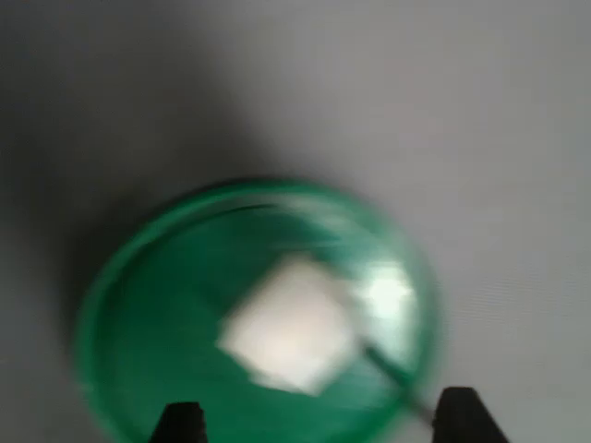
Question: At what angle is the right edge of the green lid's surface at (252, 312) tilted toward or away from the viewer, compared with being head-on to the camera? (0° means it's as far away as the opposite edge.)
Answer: Away by 4°

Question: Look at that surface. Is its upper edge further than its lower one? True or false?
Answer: False

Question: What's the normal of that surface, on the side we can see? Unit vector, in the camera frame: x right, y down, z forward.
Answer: [0.14, 0.35, -0.93]

